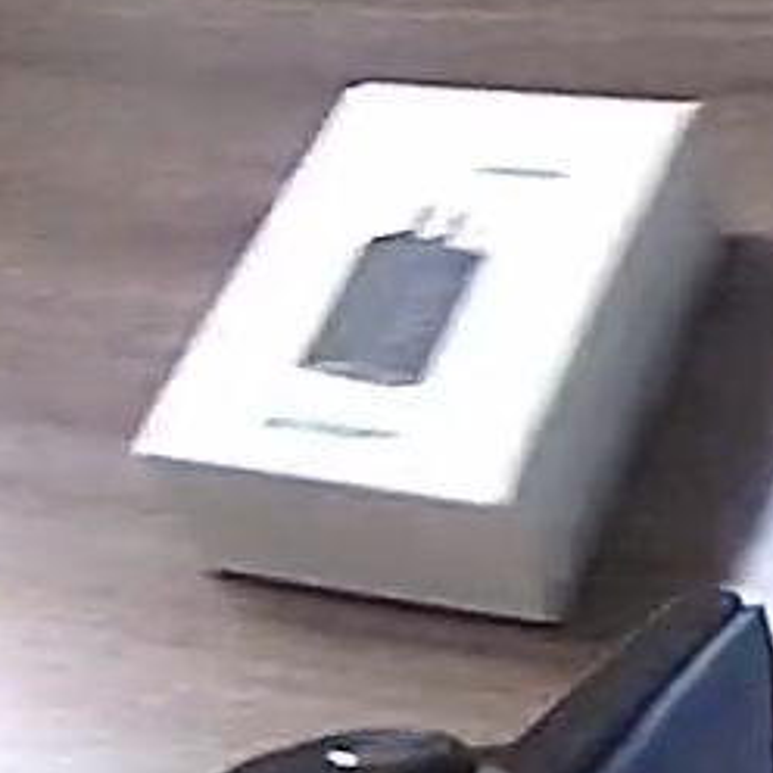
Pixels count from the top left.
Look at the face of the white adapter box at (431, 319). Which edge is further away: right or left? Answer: Left
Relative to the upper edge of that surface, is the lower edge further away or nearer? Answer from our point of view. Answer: Nearer
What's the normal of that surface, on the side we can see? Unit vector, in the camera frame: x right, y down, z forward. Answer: x=-0.32, y=-0.67, z=-0.67
